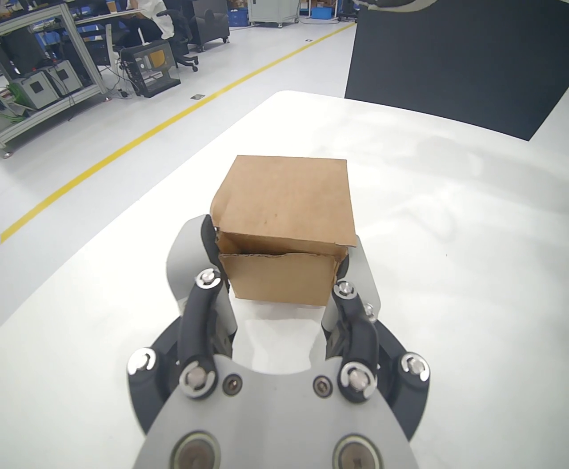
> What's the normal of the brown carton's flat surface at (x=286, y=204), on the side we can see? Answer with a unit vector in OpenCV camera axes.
(-0.01, -0.63, -0.78)
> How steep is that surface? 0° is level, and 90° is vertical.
1 degree.
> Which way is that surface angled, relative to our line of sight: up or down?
Up.
